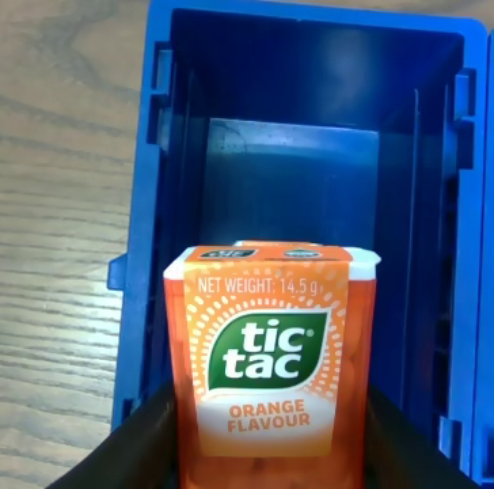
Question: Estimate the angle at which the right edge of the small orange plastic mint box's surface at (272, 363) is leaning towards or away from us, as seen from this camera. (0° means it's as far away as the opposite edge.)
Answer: 0 degrees

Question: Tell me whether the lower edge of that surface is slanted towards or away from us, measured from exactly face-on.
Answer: away

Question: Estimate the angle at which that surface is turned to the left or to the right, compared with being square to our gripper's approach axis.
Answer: right by 3 degrees

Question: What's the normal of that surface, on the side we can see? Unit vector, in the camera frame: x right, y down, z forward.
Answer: x=-0.05, y=0.13, z=-0.99

